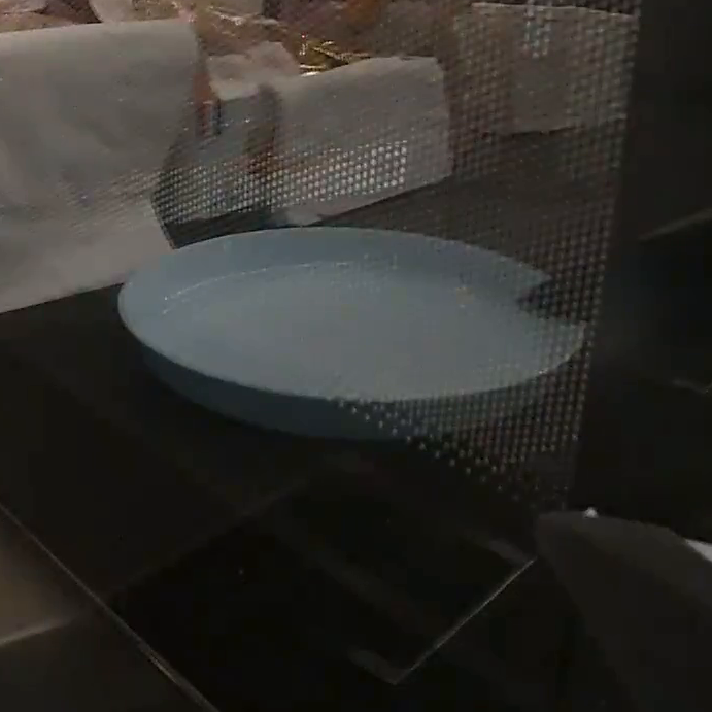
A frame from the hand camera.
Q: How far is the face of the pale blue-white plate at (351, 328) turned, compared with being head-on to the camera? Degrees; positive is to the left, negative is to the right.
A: 43
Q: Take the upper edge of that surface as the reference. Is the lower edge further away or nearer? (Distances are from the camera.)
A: Further away.
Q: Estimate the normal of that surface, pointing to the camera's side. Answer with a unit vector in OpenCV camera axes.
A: [-0.67, 0.18, -0.72]
